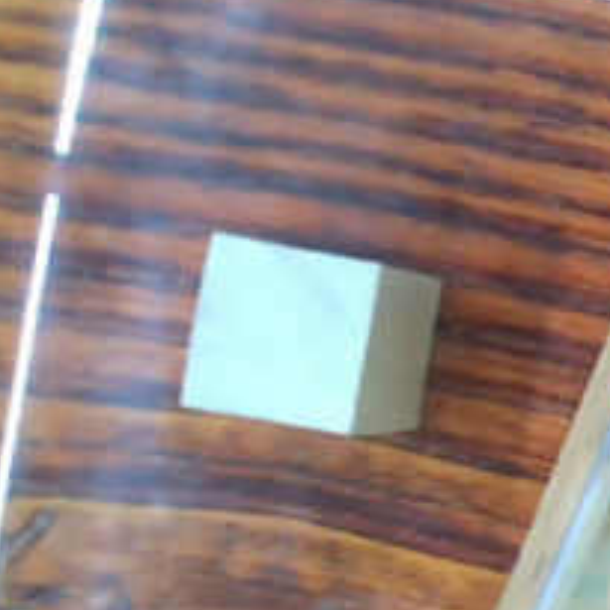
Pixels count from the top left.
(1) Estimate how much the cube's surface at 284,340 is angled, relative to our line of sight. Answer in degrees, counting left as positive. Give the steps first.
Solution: Normal (right, down, forward): x=-0.38, y=-0.06, z=-0.92
Result: 23
